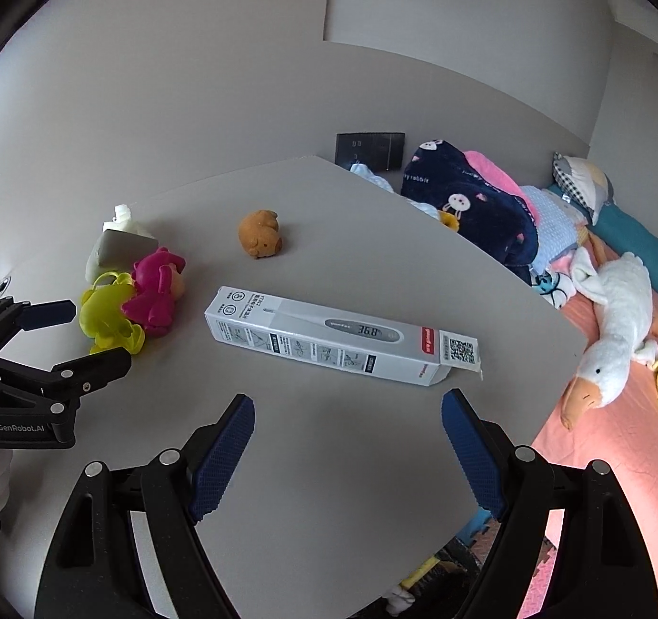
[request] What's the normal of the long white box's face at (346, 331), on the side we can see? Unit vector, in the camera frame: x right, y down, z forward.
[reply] x=0.04, y=-0.69, z=-0.72
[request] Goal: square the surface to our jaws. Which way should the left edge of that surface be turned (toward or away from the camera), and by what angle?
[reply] turn it away from the camera by 5 degrees
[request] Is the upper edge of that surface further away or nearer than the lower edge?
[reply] further away
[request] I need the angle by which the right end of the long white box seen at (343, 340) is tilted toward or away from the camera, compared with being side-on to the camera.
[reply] toward by 6 degrees
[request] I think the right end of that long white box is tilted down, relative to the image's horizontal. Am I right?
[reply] yes
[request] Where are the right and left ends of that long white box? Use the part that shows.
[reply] (481, 367) and (205, 310)
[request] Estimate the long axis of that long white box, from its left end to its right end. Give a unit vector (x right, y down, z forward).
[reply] x=0.97, y=0.19, z=-0.15
